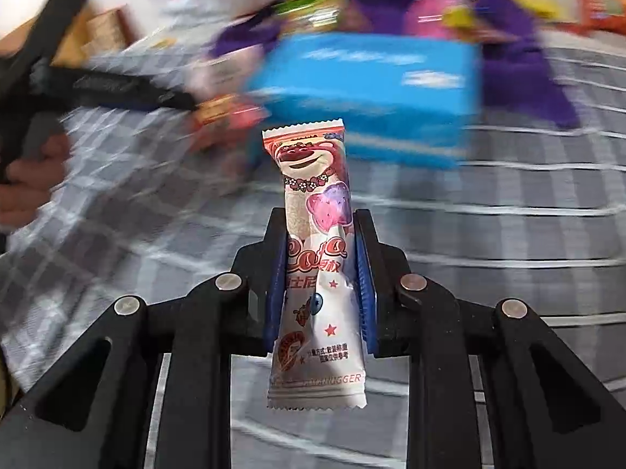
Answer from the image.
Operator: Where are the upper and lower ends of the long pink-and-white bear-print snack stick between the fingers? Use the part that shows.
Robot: column 313, row 120 and column 323, row 409
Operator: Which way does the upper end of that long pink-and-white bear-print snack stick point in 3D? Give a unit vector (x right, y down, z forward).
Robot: x=-0.02, y=-0.90, z=0.43
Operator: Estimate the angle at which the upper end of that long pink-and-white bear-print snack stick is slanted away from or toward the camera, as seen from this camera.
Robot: away from the camera by 25 degrees
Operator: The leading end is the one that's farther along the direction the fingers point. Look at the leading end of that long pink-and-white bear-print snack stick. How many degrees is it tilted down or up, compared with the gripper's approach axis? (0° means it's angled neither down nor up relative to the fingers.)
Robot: up by 32 degrees
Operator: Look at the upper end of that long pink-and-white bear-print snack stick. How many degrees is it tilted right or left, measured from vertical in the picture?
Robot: left by 2 degrees
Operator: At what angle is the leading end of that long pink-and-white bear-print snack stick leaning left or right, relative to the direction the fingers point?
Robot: left by 2 degrees
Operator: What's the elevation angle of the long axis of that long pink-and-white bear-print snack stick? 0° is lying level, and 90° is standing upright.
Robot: 5 degrees
